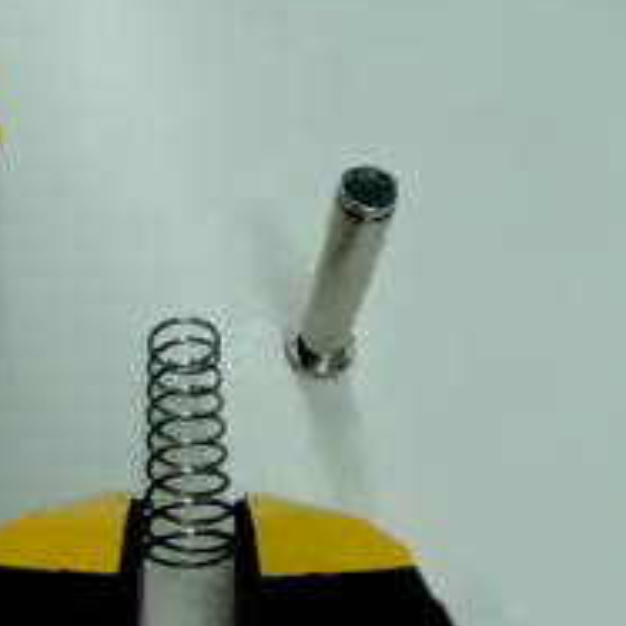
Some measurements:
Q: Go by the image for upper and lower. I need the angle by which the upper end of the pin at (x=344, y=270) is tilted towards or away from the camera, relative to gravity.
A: 0 degrees
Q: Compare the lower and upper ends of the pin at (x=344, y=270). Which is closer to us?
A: upper
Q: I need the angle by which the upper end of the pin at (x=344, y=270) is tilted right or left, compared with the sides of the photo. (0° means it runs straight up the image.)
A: right by 17 degrees
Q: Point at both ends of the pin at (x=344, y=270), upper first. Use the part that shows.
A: (x=375, y=166) and (x=311, y=374)
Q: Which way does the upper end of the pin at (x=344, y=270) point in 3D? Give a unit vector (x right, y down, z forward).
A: x=0.15, y=-0.55, z=-0.82
